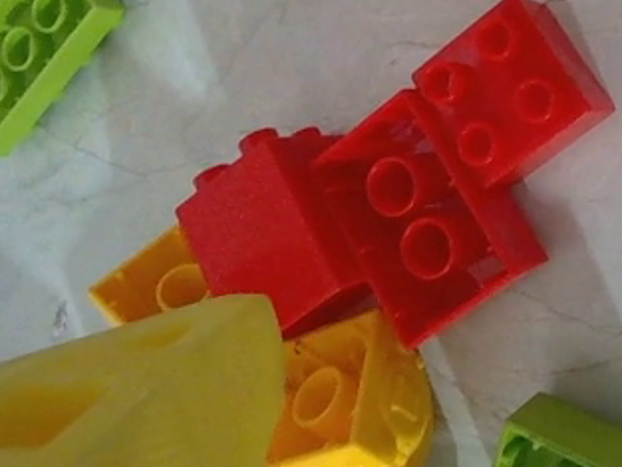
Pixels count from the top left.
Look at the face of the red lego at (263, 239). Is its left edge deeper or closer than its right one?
deeper
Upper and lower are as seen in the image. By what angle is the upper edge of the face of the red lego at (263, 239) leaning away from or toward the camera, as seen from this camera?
toward the camera by 8°
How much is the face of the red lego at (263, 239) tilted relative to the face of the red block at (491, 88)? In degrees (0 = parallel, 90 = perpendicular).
2°
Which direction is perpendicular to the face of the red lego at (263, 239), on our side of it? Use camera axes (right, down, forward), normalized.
x=-0.61, y=0.11, z=-0.78
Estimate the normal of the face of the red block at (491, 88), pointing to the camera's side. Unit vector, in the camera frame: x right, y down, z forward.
x=-0.58, y=0.12, z=-0.80
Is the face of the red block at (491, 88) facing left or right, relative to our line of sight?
left
